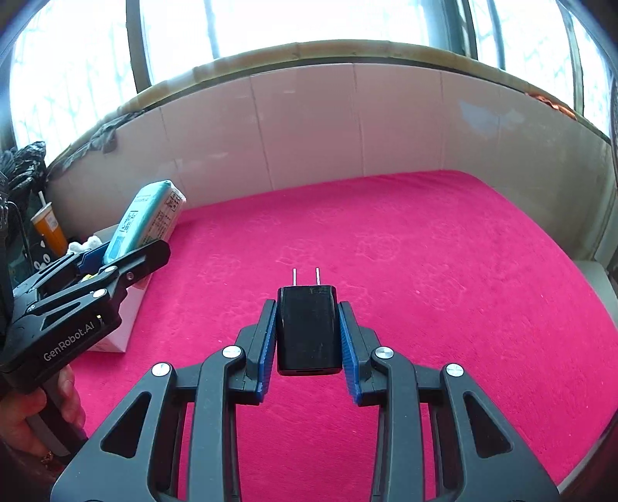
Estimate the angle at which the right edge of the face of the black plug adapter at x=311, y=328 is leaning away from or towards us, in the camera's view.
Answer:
3 deg away
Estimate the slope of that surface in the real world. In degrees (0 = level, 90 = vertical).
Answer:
20 deg
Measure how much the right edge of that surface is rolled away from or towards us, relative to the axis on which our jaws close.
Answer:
1 deg away
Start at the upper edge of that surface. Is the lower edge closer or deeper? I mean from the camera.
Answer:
closer
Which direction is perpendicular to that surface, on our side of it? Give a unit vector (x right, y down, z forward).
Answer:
[0.04, -0.55, -0.83]
